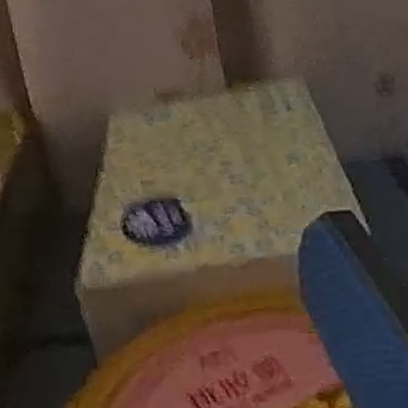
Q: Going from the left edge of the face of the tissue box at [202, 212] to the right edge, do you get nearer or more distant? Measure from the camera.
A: Nearer.
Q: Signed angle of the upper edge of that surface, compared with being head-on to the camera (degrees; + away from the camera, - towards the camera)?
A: 57
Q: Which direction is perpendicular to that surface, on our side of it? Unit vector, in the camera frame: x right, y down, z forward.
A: (-0.13, -0.83, -0.54)
